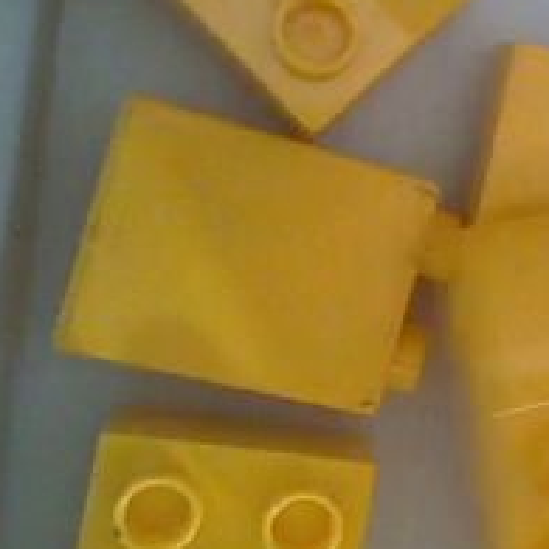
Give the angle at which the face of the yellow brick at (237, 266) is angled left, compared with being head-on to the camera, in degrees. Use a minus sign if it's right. 0
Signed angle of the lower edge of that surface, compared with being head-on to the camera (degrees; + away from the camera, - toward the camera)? 4
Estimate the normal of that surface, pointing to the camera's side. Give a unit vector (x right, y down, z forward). x=0.04, y=0.07, z=-1.00
